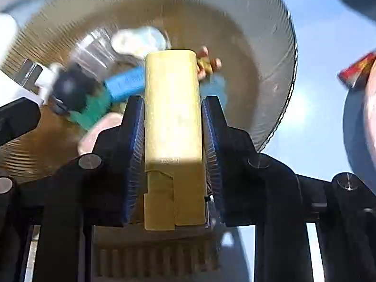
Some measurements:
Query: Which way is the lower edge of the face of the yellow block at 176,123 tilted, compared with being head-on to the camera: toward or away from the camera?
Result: Toward the camera
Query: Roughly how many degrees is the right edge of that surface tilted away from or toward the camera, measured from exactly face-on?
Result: 0°
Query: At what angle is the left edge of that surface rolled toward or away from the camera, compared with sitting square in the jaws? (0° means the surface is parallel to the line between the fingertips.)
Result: Away from the camera by 1°
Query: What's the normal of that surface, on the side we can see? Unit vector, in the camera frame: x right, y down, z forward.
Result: (0.04, -0.34, -0.94)
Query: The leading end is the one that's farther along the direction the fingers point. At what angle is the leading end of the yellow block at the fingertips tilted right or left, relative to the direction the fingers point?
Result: Left by 5°
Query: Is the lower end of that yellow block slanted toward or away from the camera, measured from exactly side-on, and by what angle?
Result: Toward the camera by 21°
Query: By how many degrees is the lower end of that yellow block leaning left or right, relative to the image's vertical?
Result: Right by 5°
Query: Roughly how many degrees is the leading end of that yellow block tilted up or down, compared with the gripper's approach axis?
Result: Up by 35°
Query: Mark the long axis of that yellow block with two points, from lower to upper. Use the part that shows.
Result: 181,229 and 166,50
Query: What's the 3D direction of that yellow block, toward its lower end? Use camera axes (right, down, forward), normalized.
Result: (0.10, 0.94, -0.32)
